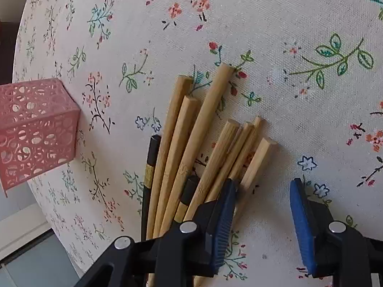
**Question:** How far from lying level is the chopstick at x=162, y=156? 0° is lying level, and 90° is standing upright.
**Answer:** 1°

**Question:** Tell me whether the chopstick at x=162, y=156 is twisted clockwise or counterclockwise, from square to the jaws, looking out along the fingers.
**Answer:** clockwise

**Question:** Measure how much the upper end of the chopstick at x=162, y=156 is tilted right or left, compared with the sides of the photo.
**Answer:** 12° right

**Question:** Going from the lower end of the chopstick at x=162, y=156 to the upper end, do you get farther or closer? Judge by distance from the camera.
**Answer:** closer

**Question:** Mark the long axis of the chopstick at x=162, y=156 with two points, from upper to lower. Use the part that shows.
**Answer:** x=184, y=75 and x=149, y=239

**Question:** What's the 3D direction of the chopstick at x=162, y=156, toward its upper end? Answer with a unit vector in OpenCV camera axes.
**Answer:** [0.27, -0.86, -0.43]

